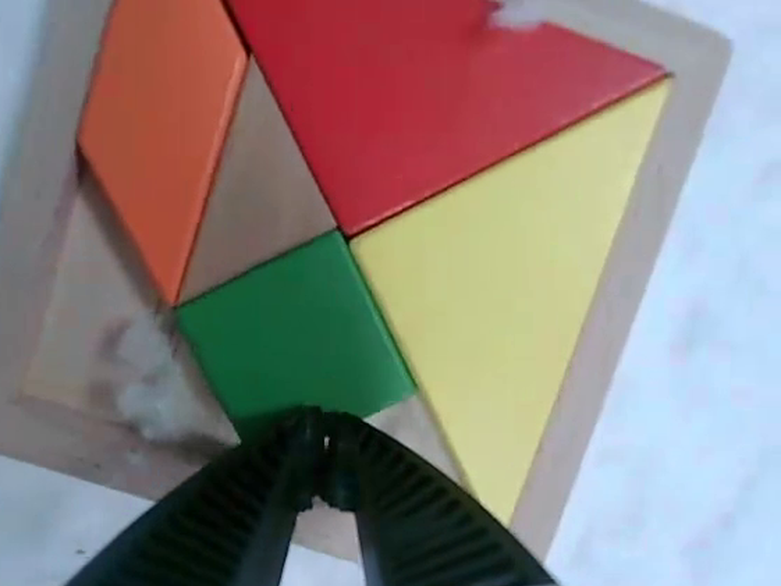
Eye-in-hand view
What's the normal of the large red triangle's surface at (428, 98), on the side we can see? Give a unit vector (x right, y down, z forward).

(0.12, 0.08, -0.99)

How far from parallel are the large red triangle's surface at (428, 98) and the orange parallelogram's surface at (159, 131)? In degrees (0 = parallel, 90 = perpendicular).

1 degree

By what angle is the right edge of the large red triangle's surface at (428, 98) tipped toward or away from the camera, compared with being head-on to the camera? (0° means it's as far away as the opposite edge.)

away from the camera by 10 degrees

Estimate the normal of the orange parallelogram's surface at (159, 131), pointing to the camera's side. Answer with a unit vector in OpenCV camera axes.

(0.12, 0.10, -0.99)

